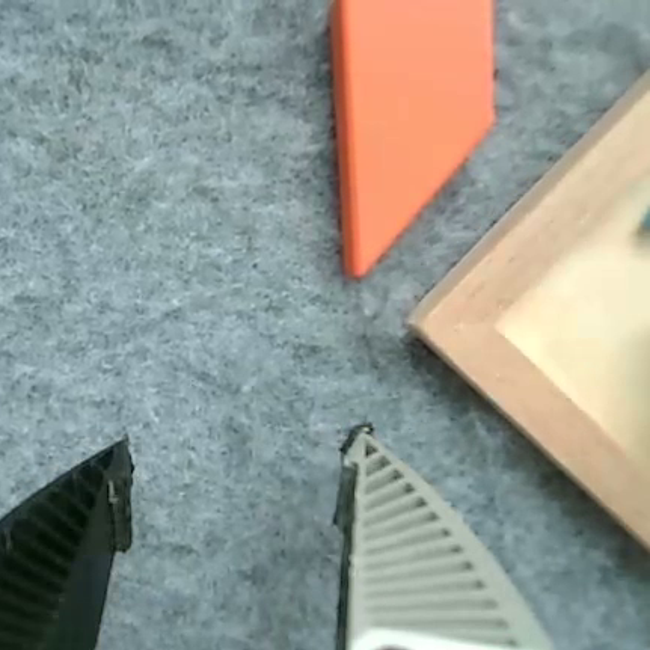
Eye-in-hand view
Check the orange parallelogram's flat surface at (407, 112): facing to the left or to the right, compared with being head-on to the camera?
Right.

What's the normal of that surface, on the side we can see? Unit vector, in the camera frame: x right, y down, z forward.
(0.21, 0.15, -0.97)

